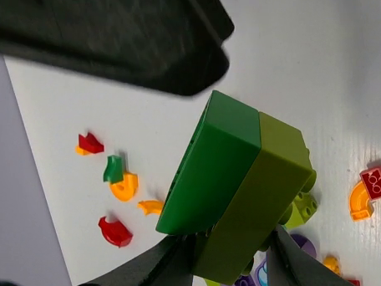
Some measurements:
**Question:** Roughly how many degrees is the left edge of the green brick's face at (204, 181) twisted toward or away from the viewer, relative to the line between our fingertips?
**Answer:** 0 deg

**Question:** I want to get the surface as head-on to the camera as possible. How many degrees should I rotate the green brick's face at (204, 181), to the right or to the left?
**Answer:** Turn it to the right by 8 deg

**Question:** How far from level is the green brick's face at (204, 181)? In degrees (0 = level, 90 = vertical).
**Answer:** 32 deg

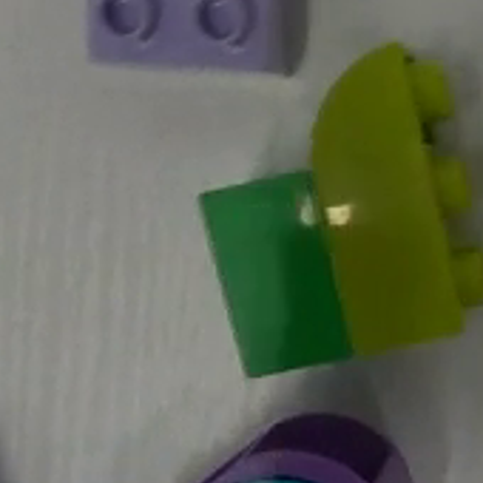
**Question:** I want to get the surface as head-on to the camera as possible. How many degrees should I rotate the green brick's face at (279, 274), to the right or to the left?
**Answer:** Turn it to the right by 14 deg

